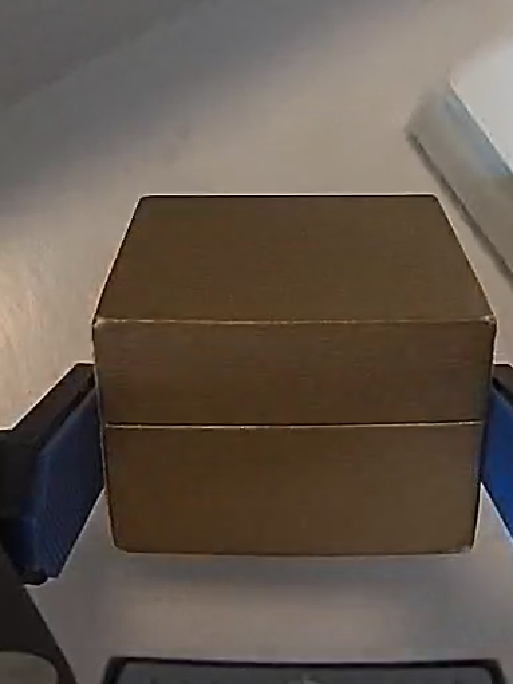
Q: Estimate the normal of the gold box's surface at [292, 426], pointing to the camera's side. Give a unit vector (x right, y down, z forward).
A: x=-0.04, y=0.27, z=-0.96
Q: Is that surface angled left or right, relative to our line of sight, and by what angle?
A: 0 degrees.
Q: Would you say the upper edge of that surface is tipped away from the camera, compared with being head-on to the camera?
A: No.
